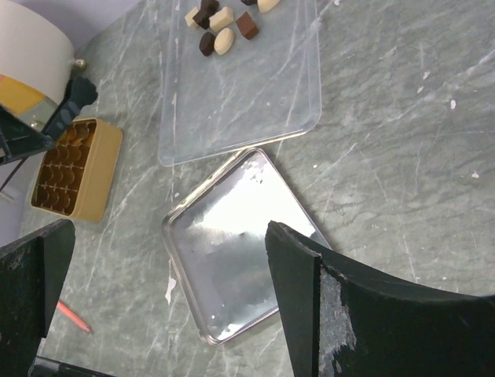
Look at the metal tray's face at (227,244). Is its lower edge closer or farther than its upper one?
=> closer
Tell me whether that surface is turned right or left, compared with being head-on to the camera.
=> left
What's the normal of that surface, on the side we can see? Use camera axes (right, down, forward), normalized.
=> x=-0.52, y=-0.24, z=-0.82
